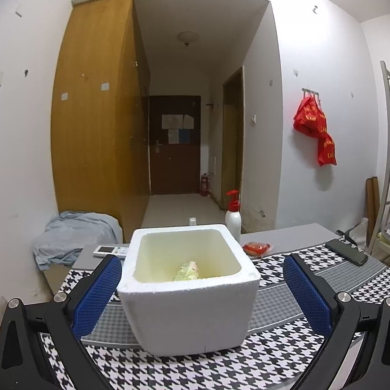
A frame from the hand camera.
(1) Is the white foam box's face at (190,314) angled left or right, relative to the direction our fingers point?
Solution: right
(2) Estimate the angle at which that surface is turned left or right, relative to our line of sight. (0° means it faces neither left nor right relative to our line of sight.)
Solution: 10 degrees right
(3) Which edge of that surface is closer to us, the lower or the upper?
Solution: upper
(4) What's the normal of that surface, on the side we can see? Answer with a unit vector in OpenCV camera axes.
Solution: (0.13, 0.24, -0.96)
